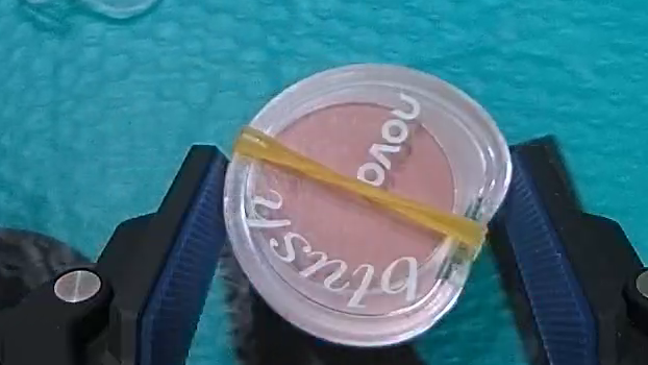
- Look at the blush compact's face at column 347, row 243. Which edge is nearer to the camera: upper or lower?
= the lower edge
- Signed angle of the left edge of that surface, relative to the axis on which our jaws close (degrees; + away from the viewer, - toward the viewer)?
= 0
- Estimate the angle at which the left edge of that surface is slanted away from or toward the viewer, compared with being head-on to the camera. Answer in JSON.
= {"direction": "away", "degrees": 1}
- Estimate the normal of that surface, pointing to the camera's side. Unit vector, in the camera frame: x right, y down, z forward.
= [-0.05, -0.34, -0.94]
